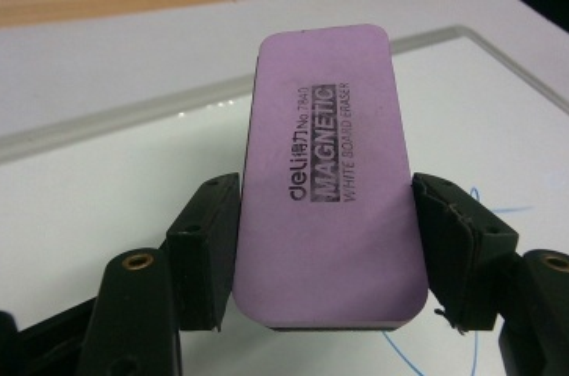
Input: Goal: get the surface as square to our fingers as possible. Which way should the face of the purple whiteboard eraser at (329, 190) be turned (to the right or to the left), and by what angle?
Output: Turn it right by 1 degree
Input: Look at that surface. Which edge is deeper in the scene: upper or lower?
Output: Upper
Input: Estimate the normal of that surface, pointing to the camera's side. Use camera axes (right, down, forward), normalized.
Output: x=-0.03, y=-0.43, z=-0.90
